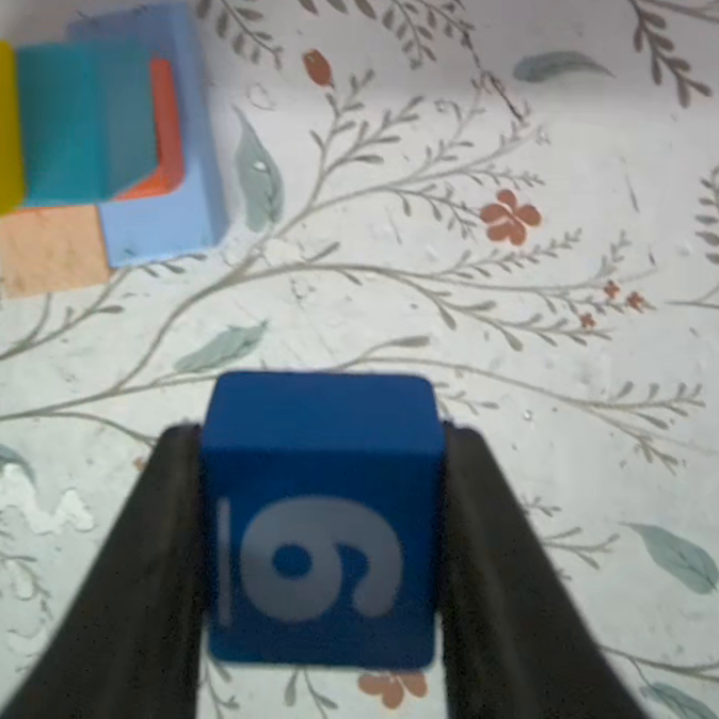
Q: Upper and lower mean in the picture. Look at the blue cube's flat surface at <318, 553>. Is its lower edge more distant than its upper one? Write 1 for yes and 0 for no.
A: 1
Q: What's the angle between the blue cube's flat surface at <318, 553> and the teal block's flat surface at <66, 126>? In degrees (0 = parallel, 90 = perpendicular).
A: 4°
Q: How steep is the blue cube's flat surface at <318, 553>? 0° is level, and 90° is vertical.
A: 5°
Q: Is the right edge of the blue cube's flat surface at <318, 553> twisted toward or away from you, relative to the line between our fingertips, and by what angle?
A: 2° toward
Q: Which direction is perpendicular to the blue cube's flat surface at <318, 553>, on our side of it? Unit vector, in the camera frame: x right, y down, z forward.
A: [0.03, 0.45, -0.89]
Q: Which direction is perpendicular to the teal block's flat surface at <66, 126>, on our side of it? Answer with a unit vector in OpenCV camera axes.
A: [-0.02, 0.42, -0.91]
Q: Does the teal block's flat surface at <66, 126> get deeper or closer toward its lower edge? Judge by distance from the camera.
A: Deeper
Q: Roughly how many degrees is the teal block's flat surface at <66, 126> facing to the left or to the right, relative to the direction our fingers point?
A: 5° left
